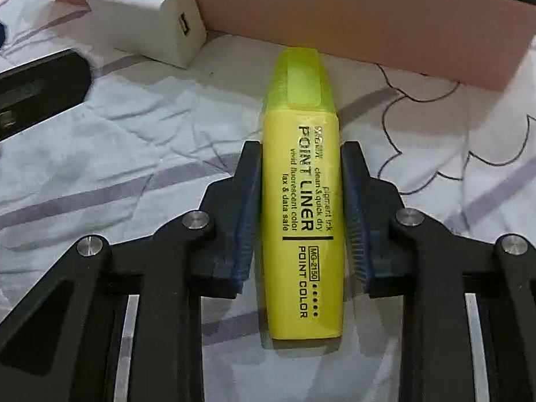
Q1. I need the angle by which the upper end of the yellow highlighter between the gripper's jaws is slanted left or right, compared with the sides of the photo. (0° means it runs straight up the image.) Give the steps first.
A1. Ends: upper (301, 47); lower (302, 344)
Result: 0 degrees

